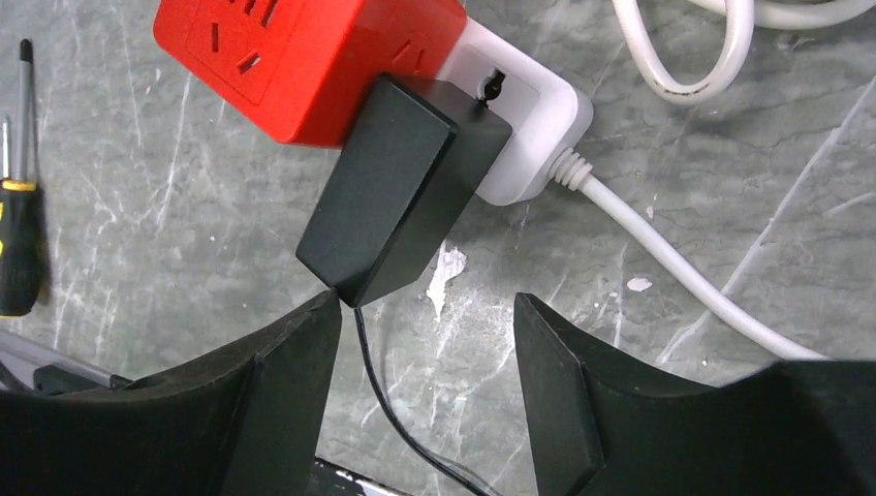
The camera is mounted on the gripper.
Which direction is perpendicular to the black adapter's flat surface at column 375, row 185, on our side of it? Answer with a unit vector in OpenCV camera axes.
[-0.42, 0.18, -0.89]
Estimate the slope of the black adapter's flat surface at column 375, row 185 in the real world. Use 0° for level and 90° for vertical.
2°
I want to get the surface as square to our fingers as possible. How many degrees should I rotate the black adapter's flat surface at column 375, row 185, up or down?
turn it down by 39°
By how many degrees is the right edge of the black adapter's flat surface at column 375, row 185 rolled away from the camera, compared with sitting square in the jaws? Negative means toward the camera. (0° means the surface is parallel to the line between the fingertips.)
-24
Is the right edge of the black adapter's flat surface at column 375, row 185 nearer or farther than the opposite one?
nearer
